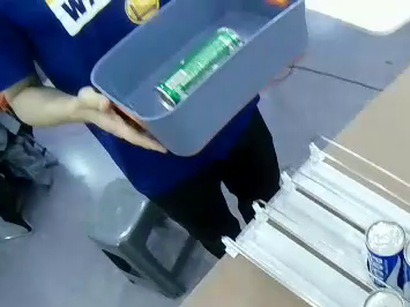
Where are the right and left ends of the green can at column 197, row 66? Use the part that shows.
column 236, row 33 and column 160, row 101
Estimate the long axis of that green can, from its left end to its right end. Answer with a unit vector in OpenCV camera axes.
[0.69, -0.71, 0.12]
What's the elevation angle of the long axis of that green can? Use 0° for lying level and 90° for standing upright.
4 deg
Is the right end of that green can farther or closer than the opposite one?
farther
